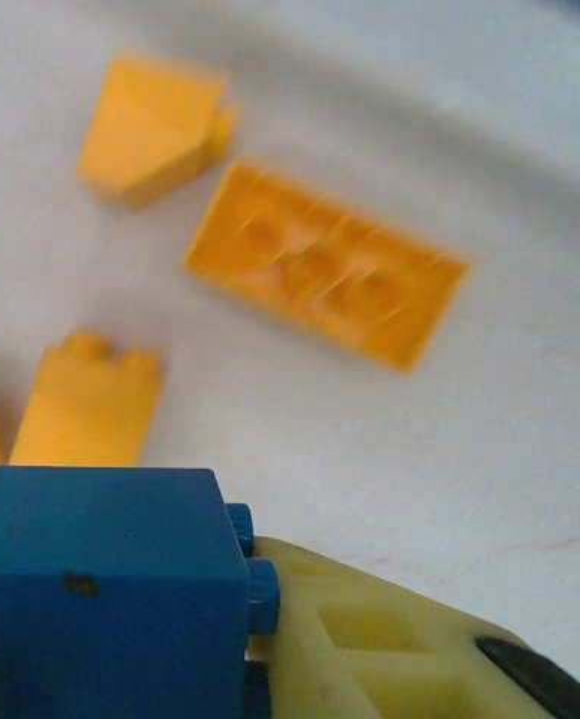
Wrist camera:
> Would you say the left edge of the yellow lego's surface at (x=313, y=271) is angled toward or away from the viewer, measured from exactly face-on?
Toward
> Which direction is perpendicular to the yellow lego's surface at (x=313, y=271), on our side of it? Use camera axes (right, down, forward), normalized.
x=0.14, y=0.03, z=-0.99
